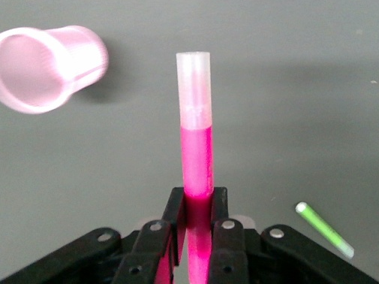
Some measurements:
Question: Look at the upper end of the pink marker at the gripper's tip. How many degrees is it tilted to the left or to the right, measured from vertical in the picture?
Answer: To the left by 1°

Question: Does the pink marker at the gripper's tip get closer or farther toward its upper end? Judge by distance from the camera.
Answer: Closer

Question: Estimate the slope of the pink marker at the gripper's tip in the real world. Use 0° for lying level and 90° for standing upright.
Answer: 9°

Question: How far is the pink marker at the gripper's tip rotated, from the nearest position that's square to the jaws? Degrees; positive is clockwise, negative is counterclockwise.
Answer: 0

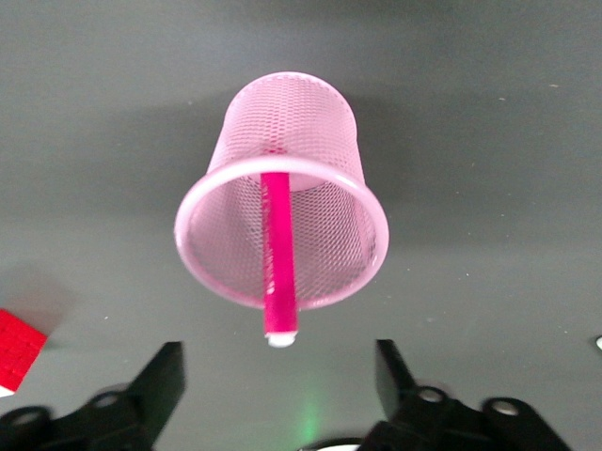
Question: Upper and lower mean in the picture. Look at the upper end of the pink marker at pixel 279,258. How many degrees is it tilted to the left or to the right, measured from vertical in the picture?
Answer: To the left by 3°

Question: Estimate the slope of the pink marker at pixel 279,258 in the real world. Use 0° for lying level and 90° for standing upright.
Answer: 41°

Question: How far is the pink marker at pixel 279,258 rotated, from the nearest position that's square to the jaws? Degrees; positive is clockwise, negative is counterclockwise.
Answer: -1

